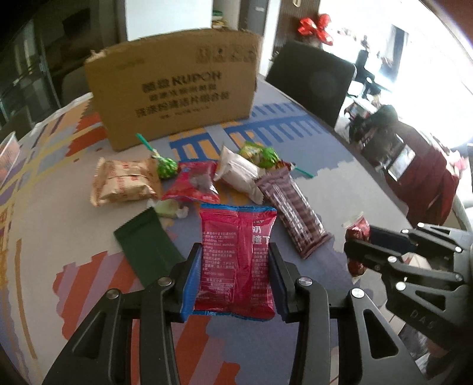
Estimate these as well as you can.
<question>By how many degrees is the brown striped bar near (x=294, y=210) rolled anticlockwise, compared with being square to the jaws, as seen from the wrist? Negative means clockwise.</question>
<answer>32</answer>
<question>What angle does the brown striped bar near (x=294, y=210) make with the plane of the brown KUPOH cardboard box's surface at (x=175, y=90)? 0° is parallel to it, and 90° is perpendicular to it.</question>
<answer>78 degrees</answer>
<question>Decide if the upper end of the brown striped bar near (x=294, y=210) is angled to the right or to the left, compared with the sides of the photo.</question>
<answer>Left</answer>
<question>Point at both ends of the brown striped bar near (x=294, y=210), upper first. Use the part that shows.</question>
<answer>(x=269, y=169) and (x=317, y=251)</answer>
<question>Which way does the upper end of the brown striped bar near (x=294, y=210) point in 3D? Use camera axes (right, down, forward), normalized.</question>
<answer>(-0.47, -0.83, 0.29)</answer>
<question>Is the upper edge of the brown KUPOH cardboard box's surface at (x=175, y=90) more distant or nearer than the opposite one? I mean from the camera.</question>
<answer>Nearer</answer>
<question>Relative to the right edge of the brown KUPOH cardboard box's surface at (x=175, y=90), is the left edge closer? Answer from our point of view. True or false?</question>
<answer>True</answer>
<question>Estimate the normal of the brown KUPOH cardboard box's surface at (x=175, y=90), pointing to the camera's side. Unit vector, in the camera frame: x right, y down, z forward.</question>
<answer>(0.41, 0.78, -0.47)</answer>
